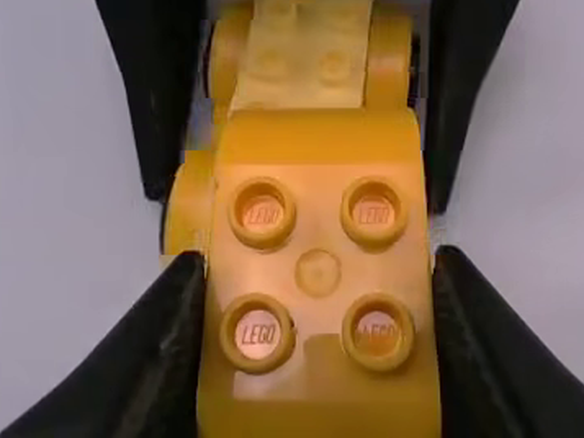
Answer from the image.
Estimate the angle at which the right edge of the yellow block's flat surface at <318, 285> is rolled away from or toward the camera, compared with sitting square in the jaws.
2 deg toward
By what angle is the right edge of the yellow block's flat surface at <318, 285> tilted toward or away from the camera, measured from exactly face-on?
3 deg toward
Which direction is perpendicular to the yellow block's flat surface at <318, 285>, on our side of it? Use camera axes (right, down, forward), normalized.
[-0.09, -0.22, -0.97]
